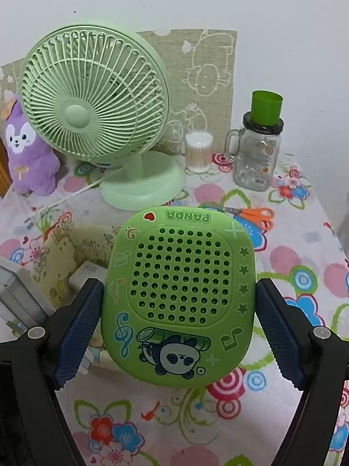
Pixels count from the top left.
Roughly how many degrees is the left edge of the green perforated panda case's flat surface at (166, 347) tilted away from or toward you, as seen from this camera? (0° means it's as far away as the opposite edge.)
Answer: away from me by 3 degrees
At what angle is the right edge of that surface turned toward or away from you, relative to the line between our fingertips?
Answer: 0 degrees
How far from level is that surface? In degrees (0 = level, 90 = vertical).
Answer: 14 degrees
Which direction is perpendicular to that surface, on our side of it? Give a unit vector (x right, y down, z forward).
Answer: [-0.02, -0.41, -0.91]
